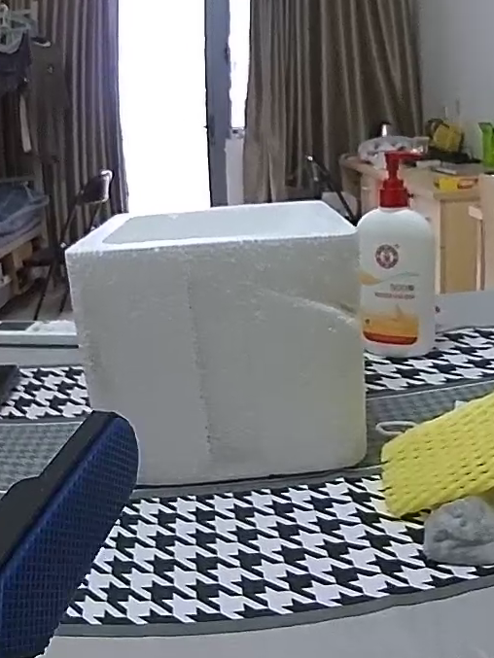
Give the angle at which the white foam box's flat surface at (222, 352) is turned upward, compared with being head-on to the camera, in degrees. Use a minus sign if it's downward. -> -21
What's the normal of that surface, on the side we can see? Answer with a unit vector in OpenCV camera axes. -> [0.03, 0.32, -0.95]
